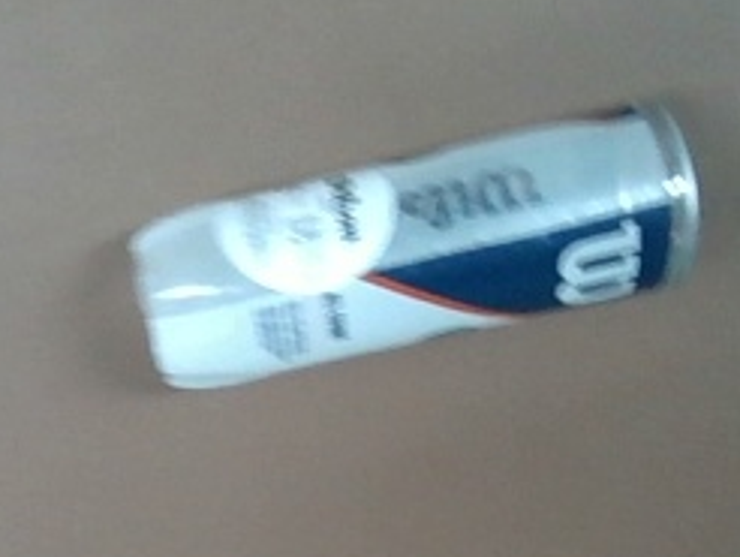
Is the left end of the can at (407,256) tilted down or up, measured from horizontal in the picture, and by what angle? Down by 14°
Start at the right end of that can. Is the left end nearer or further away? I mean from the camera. Nearer
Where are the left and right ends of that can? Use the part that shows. (145,324) and (696,182)
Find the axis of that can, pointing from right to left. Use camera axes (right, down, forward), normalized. x=-0.97, y=0.23, z=-0.11
